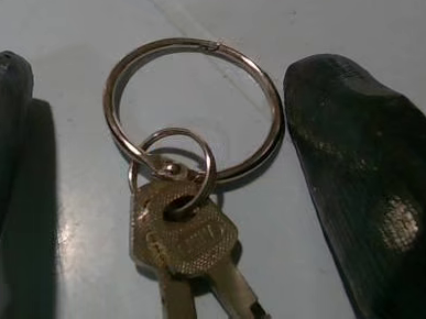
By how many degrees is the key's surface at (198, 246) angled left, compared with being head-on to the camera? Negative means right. -4
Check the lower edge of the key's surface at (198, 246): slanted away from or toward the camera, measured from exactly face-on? Toward the camera.
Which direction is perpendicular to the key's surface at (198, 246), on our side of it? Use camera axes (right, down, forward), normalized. x=0.09, y=-0.40, z=-0.91
